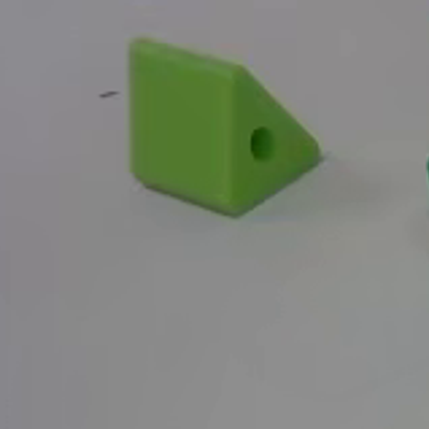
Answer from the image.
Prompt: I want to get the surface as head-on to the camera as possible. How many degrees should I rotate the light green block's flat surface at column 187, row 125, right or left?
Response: turn it right by 45 degrees

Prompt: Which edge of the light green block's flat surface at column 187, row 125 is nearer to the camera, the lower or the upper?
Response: upper

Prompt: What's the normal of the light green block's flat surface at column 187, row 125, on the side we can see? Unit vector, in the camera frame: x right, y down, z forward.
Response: (-0.67, 0.33, -0.67)

